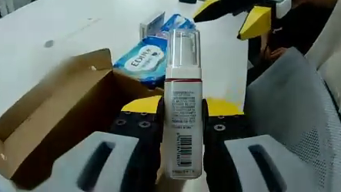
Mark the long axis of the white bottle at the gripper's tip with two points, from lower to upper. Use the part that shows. x=182, y=178 and x=185, y=29
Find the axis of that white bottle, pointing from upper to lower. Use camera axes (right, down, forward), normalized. [-0.04, 1.00, -0.06]
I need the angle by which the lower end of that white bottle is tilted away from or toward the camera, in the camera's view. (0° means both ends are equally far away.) 0°.
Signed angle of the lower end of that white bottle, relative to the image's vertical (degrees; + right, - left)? -1
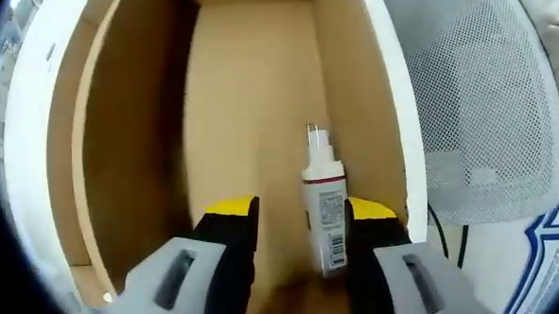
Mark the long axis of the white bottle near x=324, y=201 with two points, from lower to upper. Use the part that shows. x=330, y=276 and x=317, y=124
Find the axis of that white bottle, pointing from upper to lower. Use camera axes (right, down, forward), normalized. [0.06, 1.00, -0.06]
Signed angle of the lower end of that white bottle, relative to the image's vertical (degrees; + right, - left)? 5
